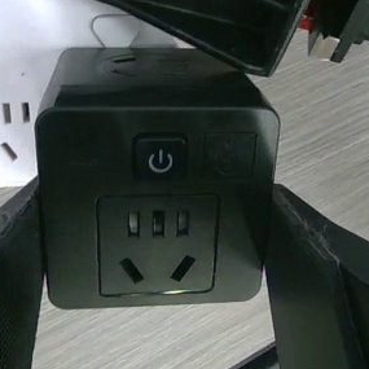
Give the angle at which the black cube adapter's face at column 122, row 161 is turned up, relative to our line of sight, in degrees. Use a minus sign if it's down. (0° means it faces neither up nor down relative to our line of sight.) -18
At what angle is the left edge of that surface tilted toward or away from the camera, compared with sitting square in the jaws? toward by 4 degrees
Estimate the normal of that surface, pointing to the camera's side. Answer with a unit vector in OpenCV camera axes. (0.10, 0.35, -0.93)
